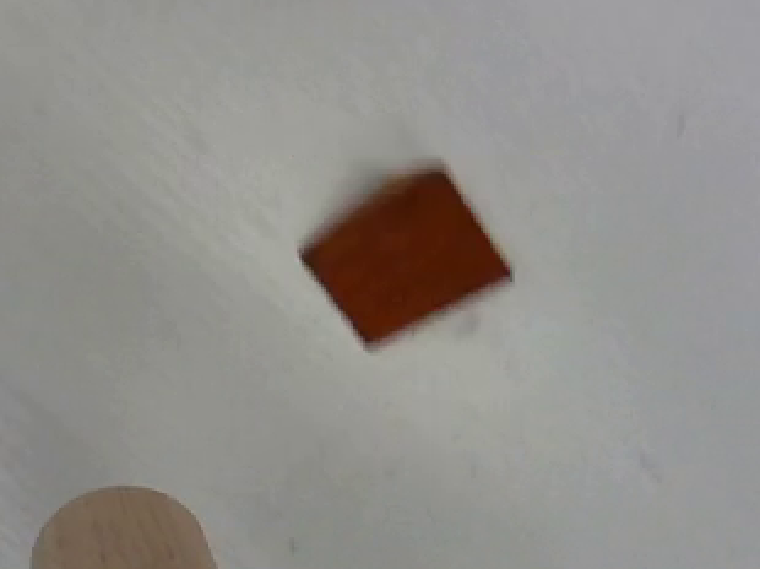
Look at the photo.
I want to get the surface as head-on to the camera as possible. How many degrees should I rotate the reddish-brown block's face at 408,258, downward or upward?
turn it 26° upward

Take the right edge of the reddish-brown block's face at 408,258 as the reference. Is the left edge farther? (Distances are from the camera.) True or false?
true

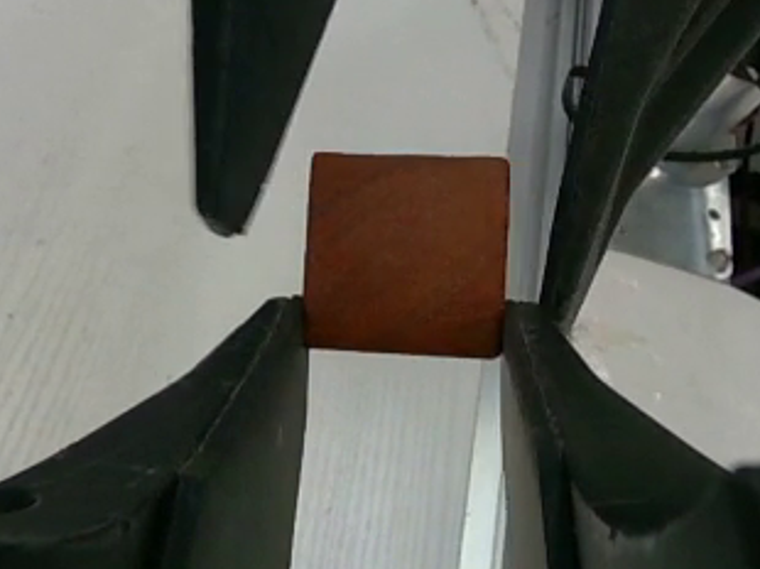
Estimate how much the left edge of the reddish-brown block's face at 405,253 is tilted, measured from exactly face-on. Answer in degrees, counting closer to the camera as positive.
-5

